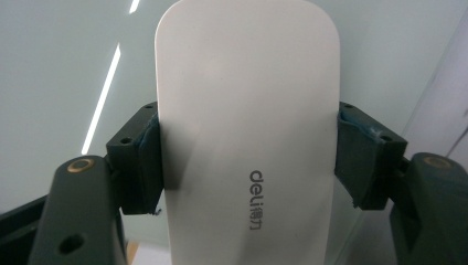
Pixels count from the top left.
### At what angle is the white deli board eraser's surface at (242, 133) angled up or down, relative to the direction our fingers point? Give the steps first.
Normal (right, down, forward): [0.06, 0.12, -0.99]
Fingers: [0.00, -0.30, 0.95]
Result: up by 11 deg

